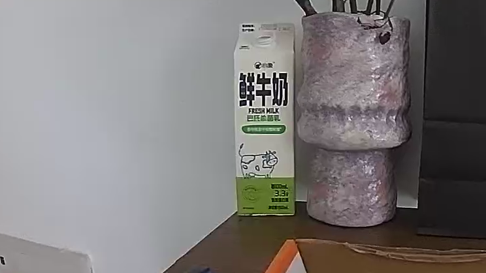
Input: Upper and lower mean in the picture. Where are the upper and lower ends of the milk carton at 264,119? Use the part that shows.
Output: 266,23 and 265,215
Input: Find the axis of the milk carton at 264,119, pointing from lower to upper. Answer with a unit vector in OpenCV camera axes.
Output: x=-0.01, y=-0.99, z=-0.14
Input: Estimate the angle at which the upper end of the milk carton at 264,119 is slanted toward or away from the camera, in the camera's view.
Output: 6 degrees toward the camera
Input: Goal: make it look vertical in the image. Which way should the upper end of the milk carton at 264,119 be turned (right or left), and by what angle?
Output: 0 degrees
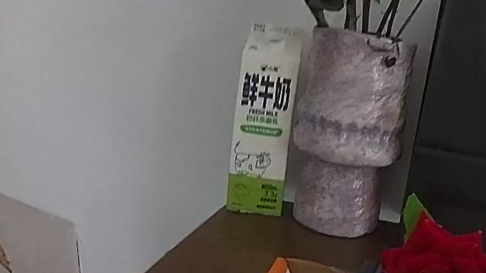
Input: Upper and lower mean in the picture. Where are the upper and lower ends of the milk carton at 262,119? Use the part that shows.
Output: 276,25 and 253,213
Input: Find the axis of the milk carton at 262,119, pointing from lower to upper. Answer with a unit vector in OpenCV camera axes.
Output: x=0.10, y=-0.98, z=-0.19
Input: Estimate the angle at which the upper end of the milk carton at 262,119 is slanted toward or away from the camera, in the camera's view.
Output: 9 degrees toward the camera
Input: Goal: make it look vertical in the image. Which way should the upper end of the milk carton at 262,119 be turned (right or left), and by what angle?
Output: turn it 7 degrees left
